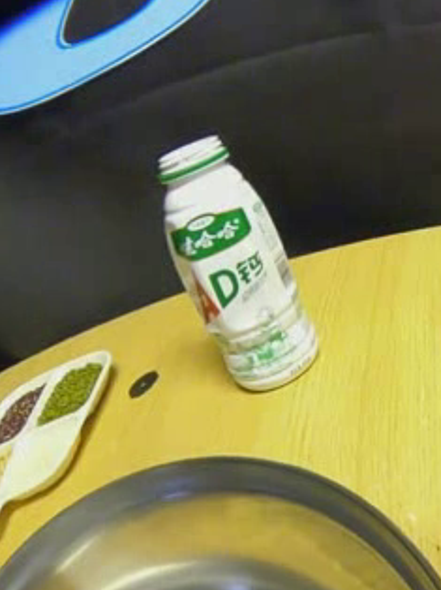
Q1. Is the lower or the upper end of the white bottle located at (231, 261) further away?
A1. Lower.

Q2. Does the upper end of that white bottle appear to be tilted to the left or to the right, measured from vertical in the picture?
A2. Left.

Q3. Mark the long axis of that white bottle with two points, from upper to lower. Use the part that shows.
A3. (189, 143) and (287, 380)

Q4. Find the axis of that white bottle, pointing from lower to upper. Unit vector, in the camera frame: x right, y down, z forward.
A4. x=-0.42, y=-0.86, z=-0.30

